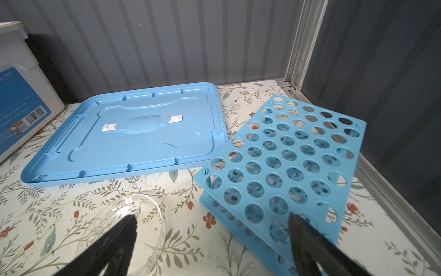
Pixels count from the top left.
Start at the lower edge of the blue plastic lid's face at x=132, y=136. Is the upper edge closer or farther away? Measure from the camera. farther away
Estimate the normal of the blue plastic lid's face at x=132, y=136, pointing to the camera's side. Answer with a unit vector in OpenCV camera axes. [-0.03, -0.71, -0.70]
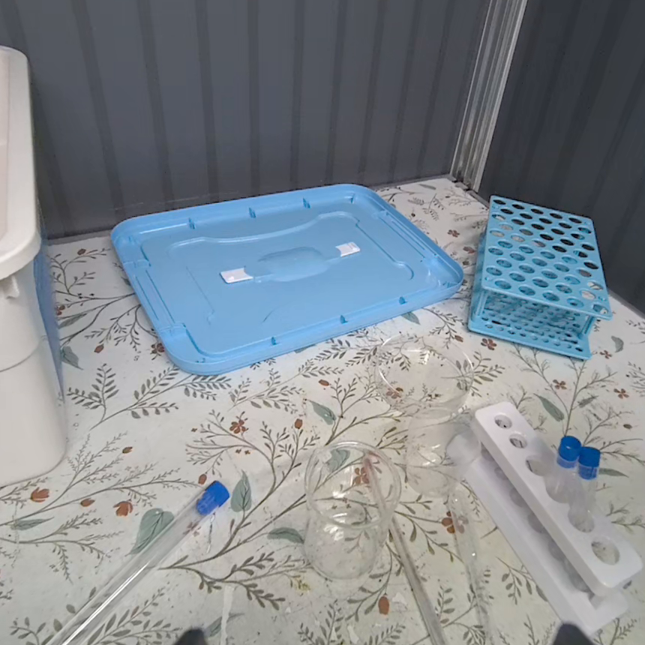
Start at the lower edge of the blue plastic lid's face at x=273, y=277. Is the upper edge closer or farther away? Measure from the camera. farther away
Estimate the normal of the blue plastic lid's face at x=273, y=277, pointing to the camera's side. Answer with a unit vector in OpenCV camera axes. [0.08, -0.78, -0.62]
